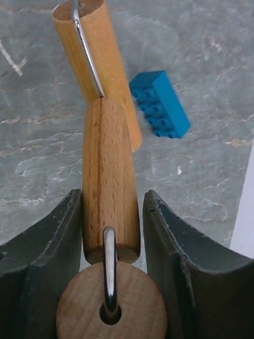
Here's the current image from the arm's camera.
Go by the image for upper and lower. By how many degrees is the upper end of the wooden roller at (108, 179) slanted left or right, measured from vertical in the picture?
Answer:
2 degrees left.
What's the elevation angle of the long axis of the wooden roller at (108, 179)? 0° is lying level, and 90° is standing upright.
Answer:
38 degrees.
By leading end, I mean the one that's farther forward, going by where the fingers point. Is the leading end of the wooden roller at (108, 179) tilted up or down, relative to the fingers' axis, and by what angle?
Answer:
1 degree up.
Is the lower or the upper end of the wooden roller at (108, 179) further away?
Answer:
The upper end.
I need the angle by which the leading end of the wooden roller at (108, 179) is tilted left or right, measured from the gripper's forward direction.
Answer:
3 degrees left.
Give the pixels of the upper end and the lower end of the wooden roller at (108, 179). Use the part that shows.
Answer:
(105, 97) and (111, 263)
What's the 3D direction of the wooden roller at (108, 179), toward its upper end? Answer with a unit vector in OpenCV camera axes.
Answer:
x=-0.07, y=-0.80, z=0.60
